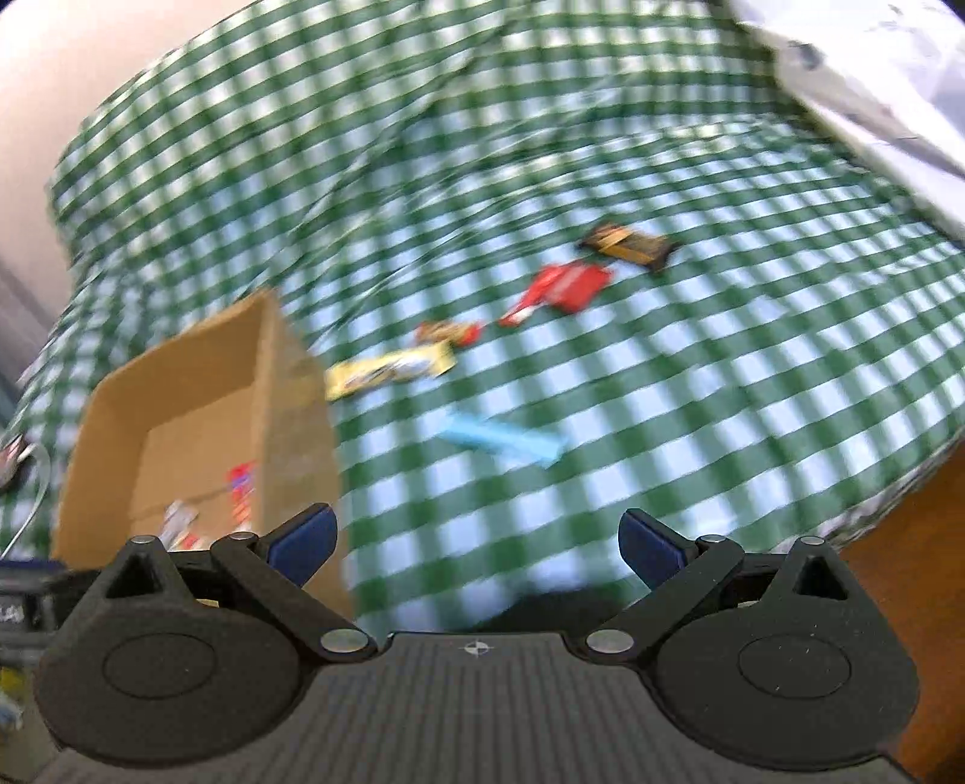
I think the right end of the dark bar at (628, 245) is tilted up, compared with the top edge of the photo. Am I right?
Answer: No
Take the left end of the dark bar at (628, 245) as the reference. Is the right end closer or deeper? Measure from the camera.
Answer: Closer
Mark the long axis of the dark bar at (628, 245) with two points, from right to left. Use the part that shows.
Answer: (674, 257) and (581, 235)
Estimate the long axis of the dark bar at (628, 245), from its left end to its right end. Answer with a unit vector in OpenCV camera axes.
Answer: (0.77, 0.35, -0.54)
